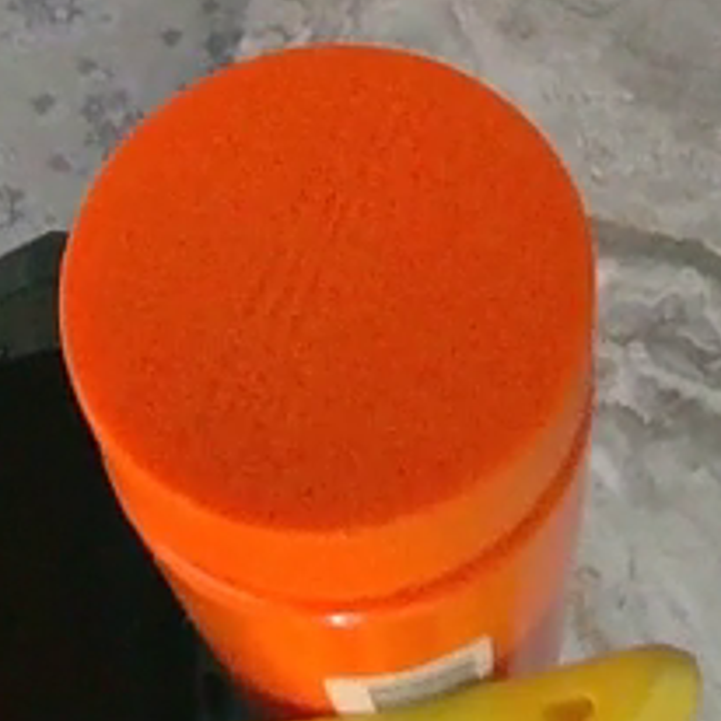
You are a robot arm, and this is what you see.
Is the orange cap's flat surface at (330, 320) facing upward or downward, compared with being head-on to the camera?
Up
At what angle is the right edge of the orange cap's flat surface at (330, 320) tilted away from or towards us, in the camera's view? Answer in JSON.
{"direction": "towards", "degrees": 6}
